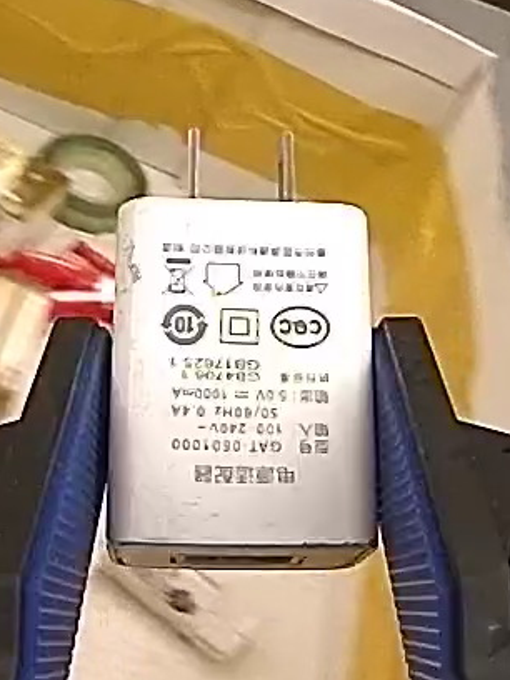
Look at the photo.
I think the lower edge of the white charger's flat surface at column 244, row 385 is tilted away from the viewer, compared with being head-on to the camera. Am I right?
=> No.
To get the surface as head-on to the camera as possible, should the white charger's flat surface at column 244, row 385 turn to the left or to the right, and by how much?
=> Turn it 9° left.
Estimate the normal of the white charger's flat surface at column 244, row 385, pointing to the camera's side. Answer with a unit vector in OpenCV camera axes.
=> x=0.17, y=-0.26, z=-0.95
